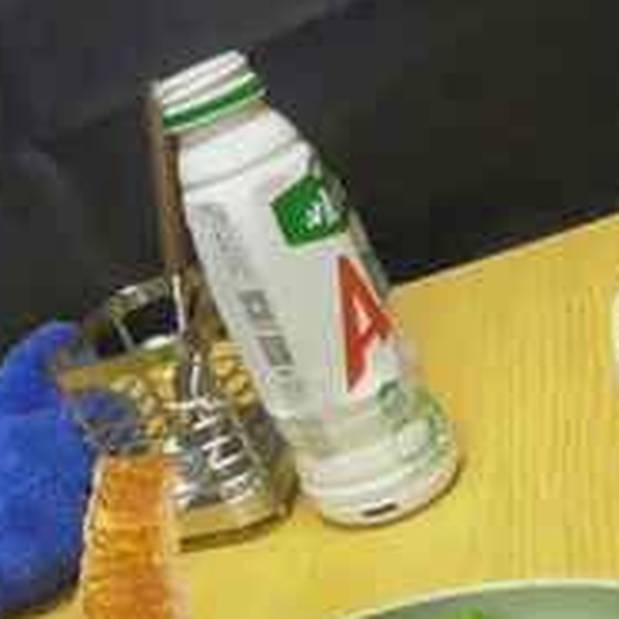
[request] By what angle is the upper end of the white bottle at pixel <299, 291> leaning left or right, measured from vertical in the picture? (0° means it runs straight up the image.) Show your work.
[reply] Ends: upper <192, 66>; lower <400, 517>
Result: 25 degrees left
